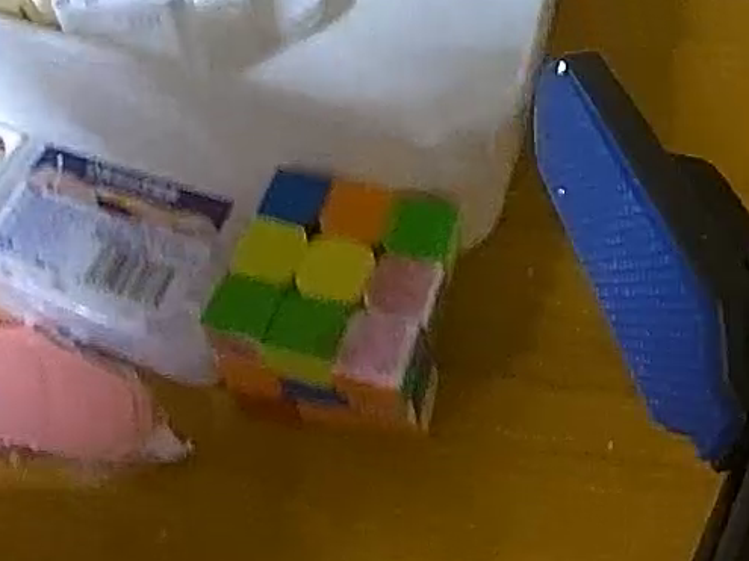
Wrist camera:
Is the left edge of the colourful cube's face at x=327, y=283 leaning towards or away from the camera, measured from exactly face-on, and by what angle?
7° away
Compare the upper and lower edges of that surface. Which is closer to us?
lower
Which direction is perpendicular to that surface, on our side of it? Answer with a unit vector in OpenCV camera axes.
x=-0.07, y=-0.46, z=-0.89
